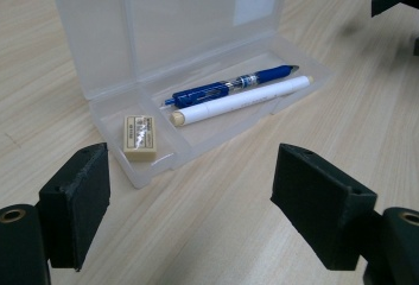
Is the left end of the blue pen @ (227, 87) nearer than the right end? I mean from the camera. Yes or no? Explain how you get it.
Ends: left (164, 105); right (298, 66)
Axis, right to left (right, down, forward): (-0.83, 0.31, -0.47)
Result: Yes
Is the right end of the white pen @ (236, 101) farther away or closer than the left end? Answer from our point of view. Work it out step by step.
Ends: right (313, 80); left (170, 120)
Axis, left to right (right, down, forward): (0.85, -0.29, 0.44)
Result: Farther away
